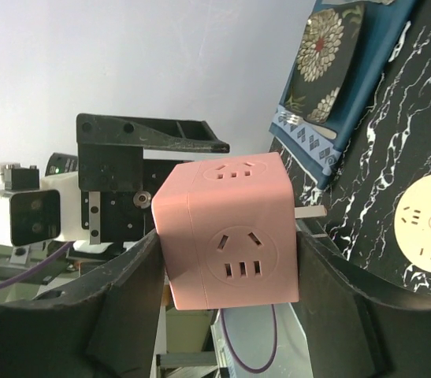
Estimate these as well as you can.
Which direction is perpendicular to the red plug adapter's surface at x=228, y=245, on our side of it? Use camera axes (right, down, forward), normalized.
[-0.09, 0.31, -0.95]
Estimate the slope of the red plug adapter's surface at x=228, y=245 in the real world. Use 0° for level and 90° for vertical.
71°
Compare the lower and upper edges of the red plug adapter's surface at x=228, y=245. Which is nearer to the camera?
upper
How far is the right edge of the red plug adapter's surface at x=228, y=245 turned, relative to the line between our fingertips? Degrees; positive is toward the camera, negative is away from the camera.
2
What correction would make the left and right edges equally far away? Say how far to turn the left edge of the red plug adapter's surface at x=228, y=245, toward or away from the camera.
turn it toward the camera by 3°
